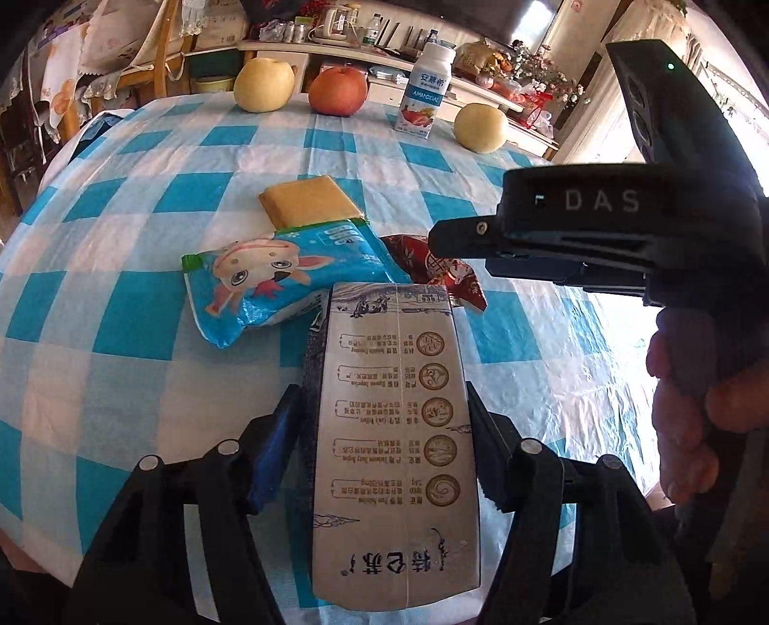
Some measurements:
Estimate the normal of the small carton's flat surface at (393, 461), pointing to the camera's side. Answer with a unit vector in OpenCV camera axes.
x=0.10, y=-0.67, z=-0.74
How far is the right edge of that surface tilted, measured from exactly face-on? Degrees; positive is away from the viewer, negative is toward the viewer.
8
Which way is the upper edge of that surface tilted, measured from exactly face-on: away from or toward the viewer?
away from the viewer
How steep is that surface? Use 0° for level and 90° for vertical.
13°
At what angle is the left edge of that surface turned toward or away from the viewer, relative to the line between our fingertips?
toward the viewer by 4°
